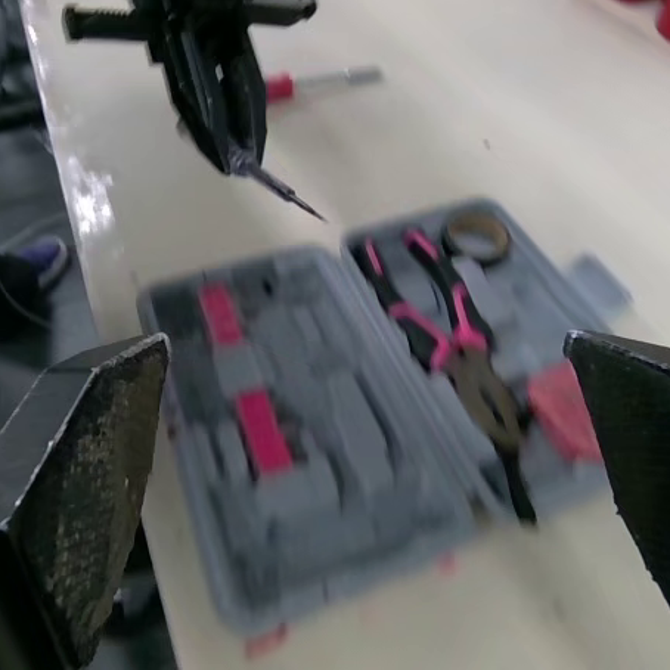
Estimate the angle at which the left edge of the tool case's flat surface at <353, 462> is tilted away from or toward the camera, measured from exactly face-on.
Toward by 6°
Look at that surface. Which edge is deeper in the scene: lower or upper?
Upper
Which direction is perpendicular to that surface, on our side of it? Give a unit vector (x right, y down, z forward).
(0.07, -0.60, -0.80)
